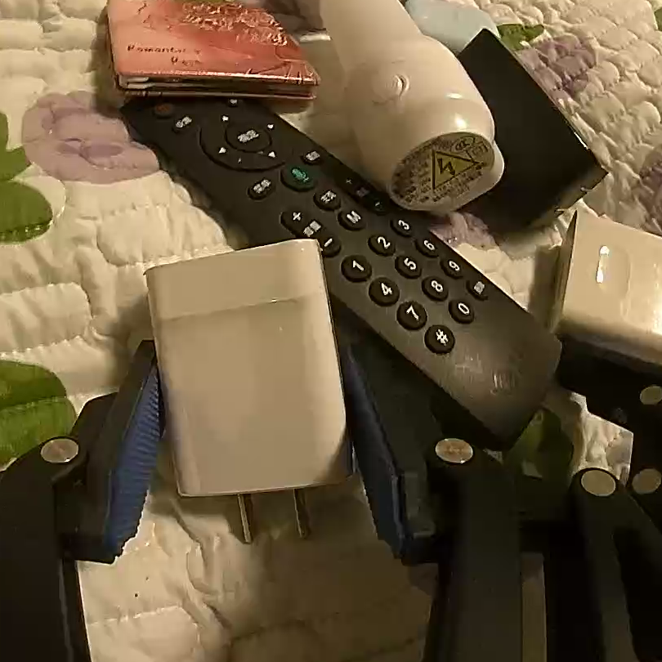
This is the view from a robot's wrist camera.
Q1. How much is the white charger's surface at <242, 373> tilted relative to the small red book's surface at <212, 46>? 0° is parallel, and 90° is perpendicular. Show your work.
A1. Normal (right, down, forward): [-0.04, -0.02, -1.00]
Other normal: [0.35, -0.52, -0.78]
Result: 39 degrees

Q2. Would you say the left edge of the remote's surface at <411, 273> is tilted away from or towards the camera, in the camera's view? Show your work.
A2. Normal (right, down, forward): [0.20, -0.40, -0.89]
Result: towards the camera

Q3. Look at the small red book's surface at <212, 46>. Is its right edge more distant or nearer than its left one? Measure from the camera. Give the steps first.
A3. Normal (right, down, forward): [0.35, -0.52, -0.78]
Result: more distant

